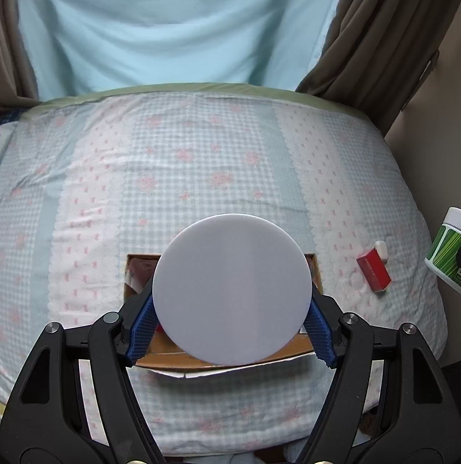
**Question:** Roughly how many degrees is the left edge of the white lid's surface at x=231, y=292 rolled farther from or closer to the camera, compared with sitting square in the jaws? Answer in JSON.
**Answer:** {"direction": "closer", "degrees": 3}

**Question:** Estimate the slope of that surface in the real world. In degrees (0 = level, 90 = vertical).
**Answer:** 17°

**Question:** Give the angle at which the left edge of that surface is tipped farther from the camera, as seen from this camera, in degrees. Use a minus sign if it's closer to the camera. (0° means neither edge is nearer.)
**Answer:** -3

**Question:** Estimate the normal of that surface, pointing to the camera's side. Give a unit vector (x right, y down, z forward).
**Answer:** x=0.06, y=-0.07, z=-1.00

